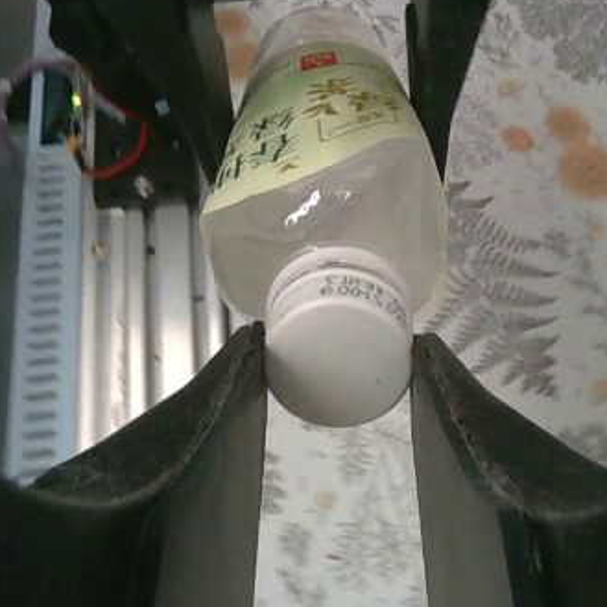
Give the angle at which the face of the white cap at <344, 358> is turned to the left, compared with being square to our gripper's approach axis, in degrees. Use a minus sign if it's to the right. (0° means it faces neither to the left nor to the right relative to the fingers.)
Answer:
0
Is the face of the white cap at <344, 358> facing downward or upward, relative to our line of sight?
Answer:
downward
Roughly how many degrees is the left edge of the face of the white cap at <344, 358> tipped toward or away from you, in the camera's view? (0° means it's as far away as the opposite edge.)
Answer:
away from me by 1 degree
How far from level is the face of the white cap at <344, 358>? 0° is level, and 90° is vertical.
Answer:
46 degrees
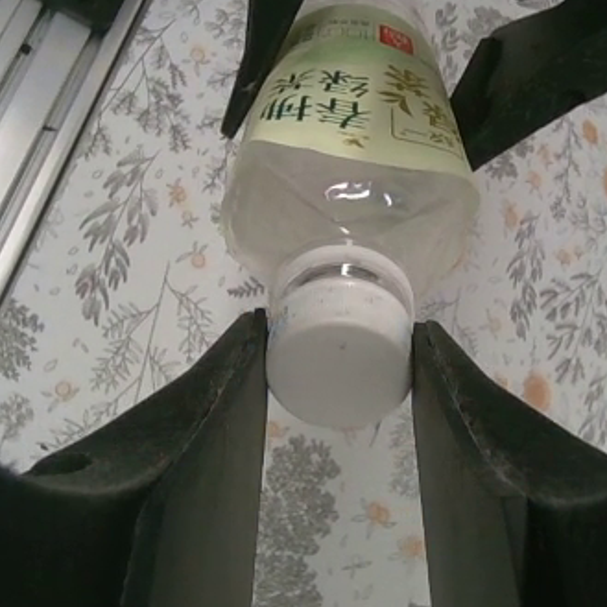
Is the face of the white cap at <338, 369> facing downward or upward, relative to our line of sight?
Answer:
downward
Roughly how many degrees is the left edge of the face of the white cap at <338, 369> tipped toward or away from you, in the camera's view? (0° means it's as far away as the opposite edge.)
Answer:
away from me by 1 degree
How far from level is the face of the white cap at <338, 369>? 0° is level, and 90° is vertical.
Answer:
49 degrees
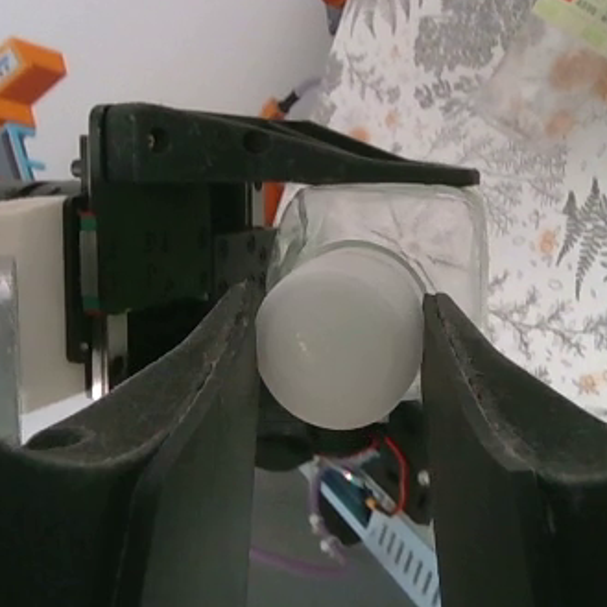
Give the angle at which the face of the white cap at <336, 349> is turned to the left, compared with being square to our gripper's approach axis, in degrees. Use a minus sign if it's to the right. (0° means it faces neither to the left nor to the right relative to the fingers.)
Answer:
0
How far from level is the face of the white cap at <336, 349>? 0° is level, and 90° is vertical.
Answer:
60 degrees
